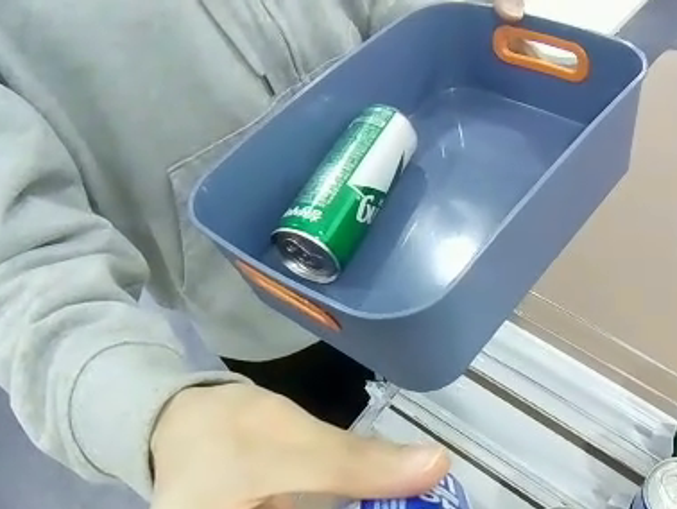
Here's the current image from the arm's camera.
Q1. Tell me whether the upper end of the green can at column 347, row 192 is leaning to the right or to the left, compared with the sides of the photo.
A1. right

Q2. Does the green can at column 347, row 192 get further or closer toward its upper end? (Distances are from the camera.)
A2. further

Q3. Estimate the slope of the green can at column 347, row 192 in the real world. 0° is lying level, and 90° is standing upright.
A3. 1 degree

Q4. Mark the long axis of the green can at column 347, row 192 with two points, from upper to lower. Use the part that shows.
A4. column 401, row 112 and column 295, row 274

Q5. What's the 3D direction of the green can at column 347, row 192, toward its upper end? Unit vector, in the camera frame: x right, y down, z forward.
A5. [0.46, -0.77, 0.45]

